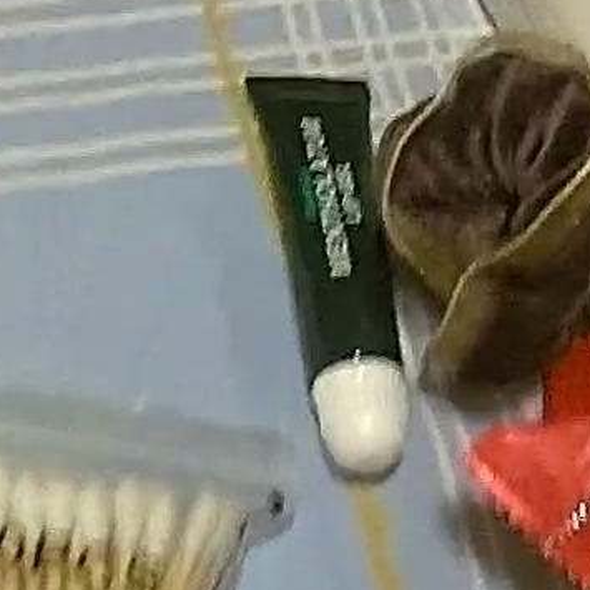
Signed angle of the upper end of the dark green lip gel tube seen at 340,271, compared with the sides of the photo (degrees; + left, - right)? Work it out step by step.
Ends: upper 304,65; lower 370,478
Result: 9
